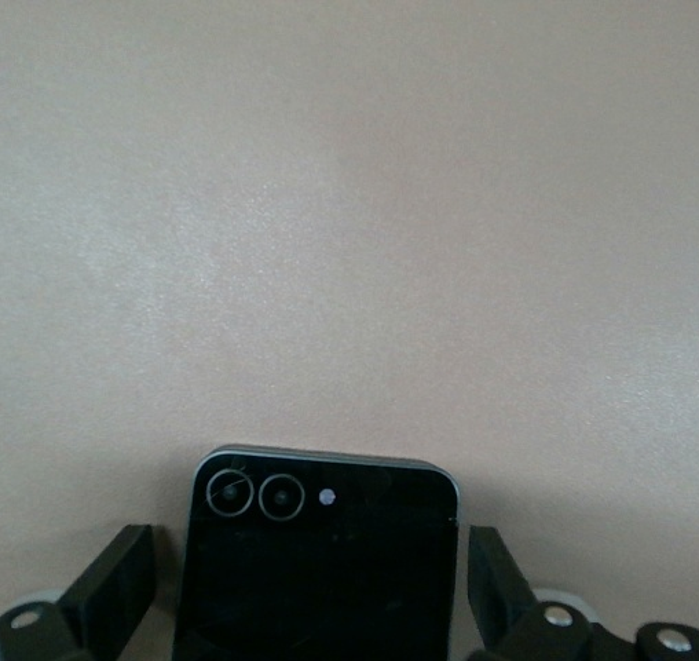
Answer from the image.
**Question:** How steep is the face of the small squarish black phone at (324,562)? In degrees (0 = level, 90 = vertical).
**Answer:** 0 degrees

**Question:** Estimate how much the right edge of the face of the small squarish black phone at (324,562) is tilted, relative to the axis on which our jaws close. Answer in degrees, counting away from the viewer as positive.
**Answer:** 5

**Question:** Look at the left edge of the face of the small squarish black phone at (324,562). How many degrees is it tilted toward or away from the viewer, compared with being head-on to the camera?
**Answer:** 3 degrees toward

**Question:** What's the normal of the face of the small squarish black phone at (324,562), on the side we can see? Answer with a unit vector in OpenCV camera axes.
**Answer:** x=0.09, y=-0.11, z=-0.99

